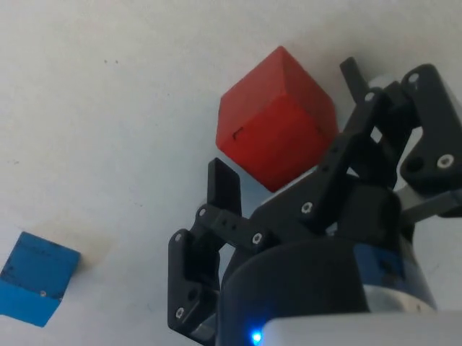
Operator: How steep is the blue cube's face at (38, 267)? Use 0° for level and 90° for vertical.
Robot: 89°.
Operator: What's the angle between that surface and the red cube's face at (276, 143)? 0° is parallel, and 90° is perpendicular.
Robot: 89°.
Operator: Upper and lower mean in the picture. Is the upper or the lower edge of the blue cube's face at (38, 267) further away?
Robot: Upper.
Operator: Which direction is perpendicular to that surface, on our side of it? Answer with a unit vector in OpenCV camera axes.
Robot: (0.52, -0.64, -0.56)
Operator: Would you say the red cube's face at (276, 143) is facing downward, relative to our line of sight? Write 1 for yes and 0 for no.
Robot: 1
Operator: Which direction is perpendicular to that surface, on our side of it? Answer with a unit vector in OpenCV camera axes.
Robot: (-0.07, 0.63, -0.77)
